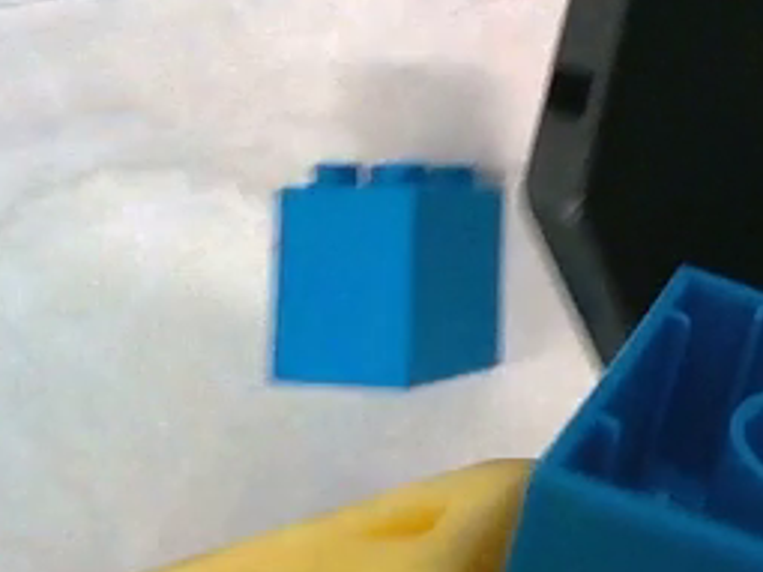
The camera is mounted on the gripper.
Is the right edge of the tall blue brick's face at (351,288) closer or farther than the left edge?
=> Closer.
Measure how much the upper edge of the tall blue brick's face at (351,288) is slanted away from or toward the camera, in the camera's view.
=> Toward the camera by 4 degrees.
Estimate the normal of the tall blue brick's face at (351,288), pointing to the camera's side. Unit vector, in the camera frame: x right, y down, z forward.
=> (-0.62, 0.06, -0.79)
